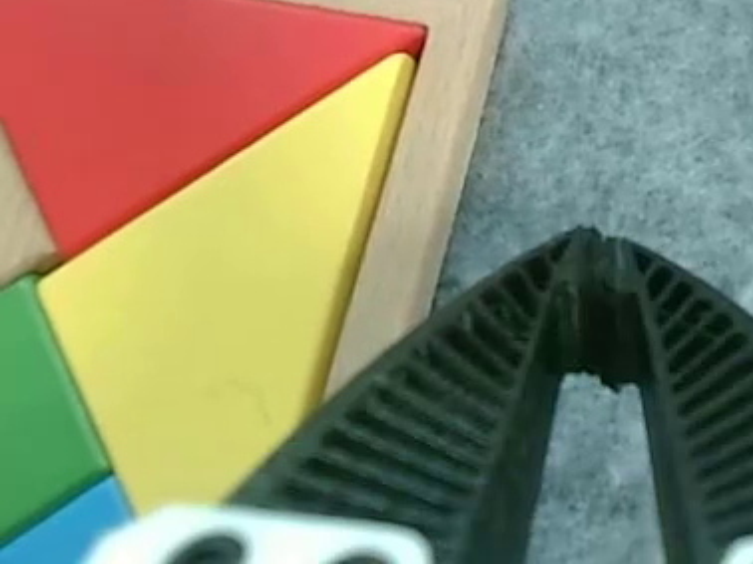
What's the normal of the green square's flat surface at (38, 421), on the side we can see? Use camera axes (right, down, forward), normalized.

x=-0.29, y=-0.13, z=-0.95

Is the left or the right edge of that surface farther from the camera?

the left edge

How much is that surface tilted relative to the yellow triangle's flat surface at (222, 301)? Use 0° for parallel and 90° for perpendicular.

5°

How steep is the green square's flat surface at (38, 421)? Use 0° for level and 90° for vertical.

6°

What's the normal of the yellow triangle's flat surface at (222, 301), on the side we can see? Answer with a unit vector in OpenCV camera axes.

x=-0.36, y=-0.09, z=-0.93

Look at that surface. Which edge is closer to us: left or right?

the right edge

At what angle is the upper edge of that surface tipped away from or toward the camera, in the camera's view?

5° away from the camera

